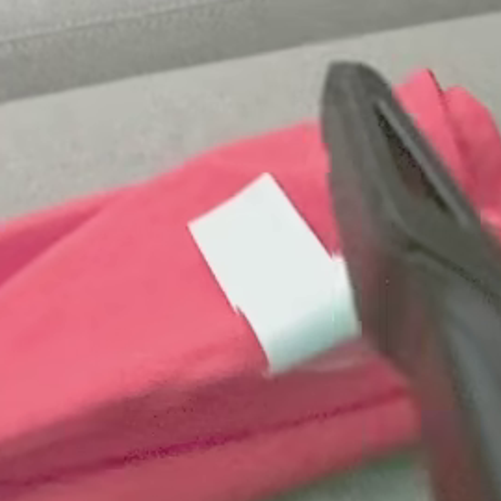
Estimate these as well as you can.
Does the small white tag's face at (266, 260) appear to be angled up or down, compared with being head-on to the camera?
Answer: up
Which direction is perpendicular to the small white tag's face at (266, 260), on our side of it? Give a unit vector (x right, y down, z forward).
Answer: x=-0.38, y=-0.72, z=-0.59
